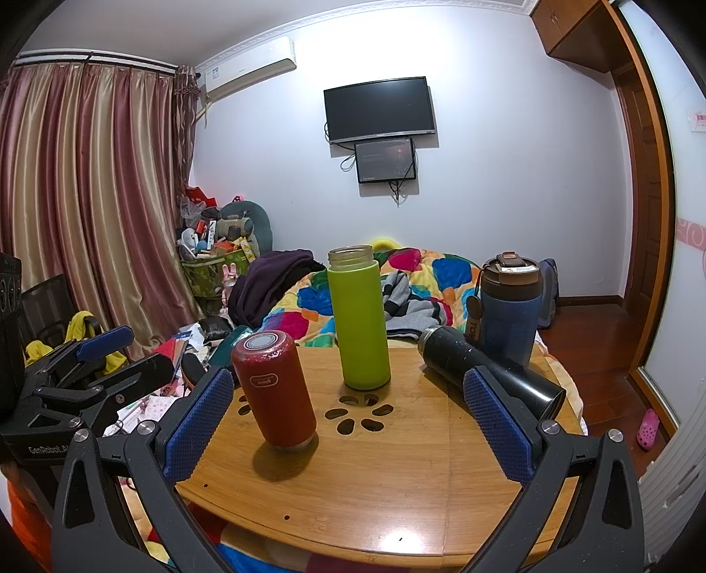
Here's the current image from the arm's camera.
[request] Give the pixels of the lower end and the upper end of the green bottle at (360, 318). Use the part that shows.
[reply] (369, 389) and (351, 246)
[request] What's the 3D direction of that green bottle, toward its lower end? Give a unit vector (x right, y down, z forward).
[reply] (0.13, 0.95, 0.27)
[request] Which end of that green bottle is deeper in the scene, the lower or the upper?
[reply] The lower end
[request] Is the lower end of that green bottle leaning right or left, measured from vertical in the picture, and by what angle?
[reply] 7° right
